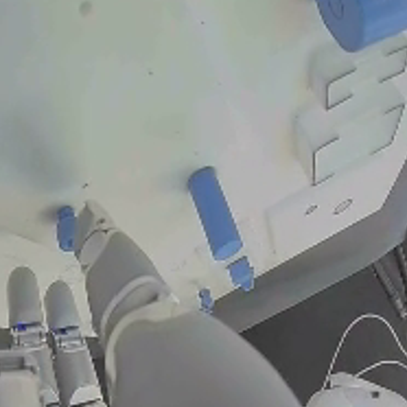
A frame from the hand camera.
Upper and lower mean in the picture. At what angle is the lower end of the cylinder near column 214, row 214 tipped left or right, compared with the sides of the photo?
Right by 20 degrees.
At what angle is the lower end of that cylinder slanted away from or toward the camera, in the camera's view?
Toward by 31 degrees.
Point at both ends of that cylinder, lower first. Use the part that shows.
column 229, row 257 and column 198, row 171
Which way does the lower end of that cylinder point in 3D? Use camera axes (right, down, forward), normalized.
[0.34, 0.77, -0.54]
